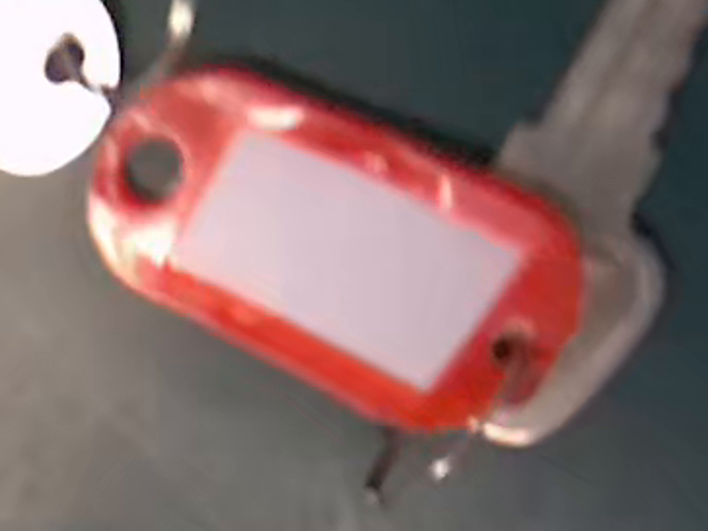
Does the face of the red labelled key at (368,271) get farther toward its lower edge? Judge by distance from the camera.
yes

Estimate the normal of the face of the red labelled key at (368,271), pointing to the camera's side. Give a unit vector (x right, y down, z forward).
[-0.03, 0.16, -0.99]

